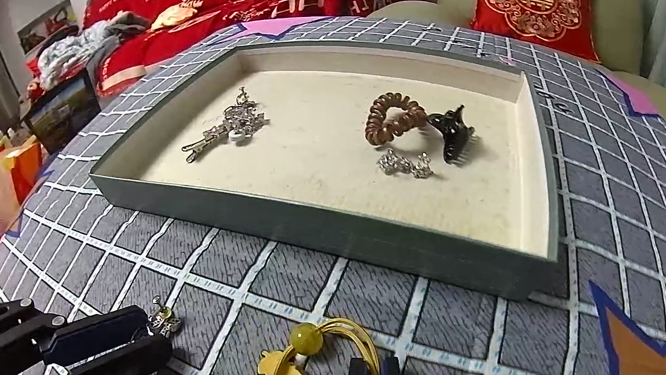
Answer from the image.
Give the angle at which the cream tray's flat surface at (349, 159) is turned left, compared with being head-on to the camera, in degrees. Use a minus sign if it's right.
5
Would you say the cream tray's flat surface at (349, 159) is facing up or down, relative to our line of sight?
Up
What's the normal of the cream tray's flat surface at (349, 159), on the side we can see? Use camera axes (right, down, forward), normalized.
[-0.10, -0.72, -0.68]
